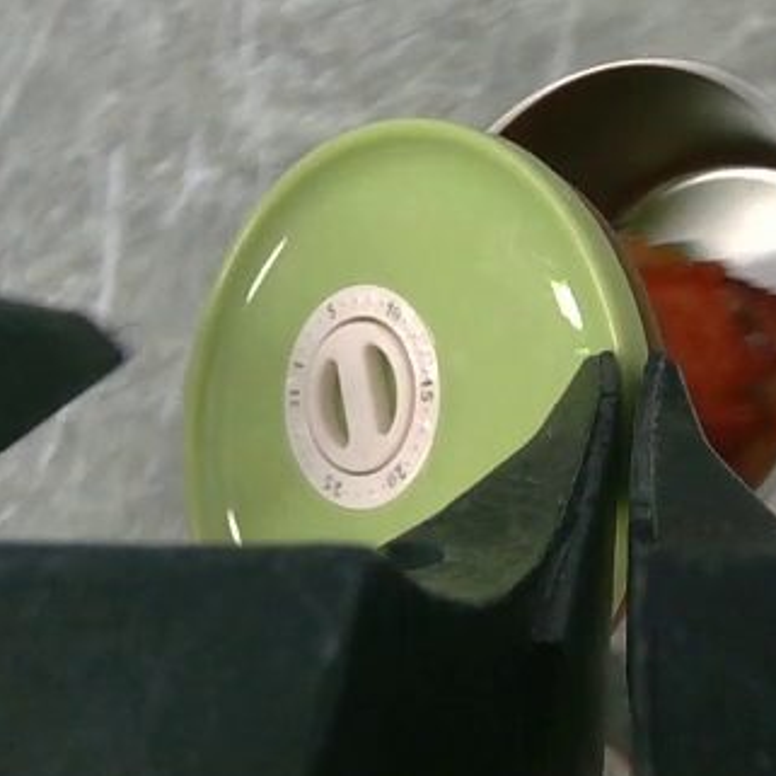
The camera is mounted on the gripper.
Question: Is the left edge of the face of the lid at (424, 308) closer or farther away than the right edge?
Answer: farther away

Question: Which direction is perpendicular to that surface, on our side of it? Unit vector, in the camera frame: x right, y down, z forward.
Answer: (-0.72, 0.04, -0.69)

